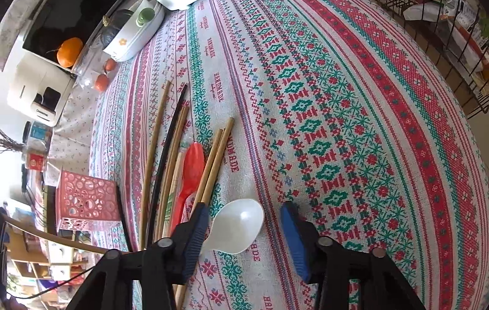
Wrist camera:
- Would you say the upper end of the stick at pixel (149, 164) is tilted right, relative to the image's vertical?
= Yes
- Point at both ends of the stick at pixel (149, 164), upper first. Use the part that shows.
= (169, 81) and (142, 249)
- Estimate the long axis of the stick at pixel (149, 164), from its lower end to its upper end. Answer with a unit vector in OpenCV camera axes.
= (0.11, -0.97, 0.21)
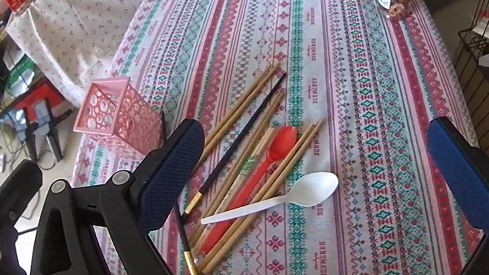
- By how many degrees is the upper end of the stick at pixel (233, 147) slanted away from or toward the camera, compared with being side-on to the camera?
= 8° away from the camera
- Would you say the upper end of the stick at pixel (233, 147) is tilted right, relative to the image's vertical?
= Yes
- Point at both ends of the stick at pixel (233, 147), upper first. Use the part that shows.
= (286, 73) and (182, 219)
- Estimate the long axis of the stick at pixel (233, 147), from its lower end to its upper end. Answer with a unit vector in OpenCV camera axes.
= (0.57, -0.80, 0.18)
